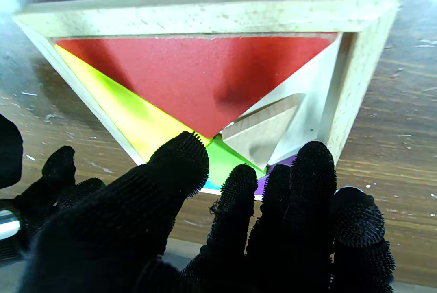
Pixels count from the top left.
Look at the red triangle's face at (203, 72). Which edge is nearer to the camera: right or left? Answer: the right edge
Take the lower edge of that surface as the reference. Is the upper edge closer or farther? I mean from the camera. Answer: closer
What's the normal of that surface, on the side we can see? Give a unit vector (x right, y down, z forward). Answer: x=-0.24, y=0.77, z=-0.59
